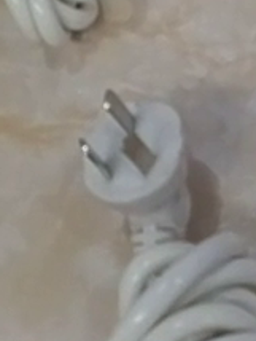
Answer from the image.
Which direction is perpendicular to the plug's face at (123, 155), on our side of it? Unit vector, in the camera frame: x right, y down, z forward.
[-0.42, -0.38, -0.82]

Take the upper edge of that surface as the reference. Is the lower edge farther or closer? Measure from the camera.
closer

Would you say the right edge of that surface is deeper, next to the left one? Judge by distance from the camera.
nope

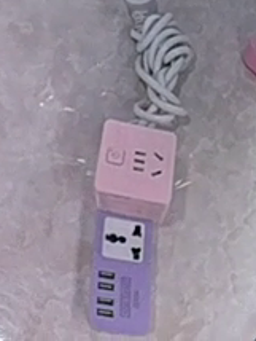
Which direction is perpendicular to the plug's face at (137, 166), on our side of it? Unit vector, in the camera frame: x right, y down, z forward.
[0.03, -0.31, -0.95]

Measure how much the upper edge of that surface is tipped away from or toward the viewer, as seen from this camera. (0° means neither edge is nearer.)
away by 19 deg

